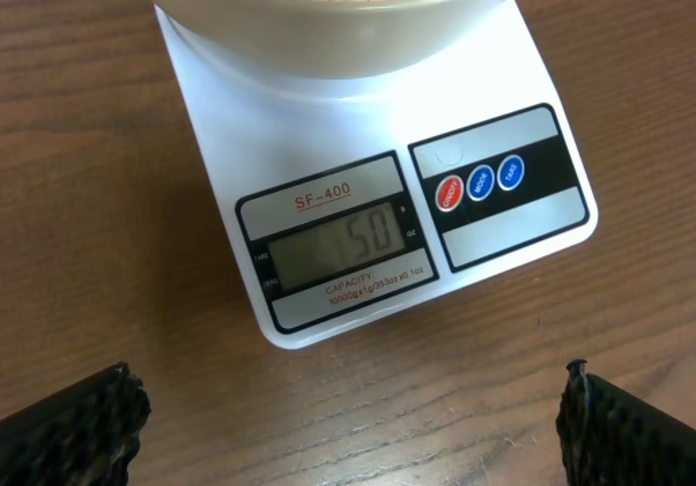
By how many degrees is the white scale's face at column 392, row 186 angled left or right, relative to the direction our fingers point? 9° right
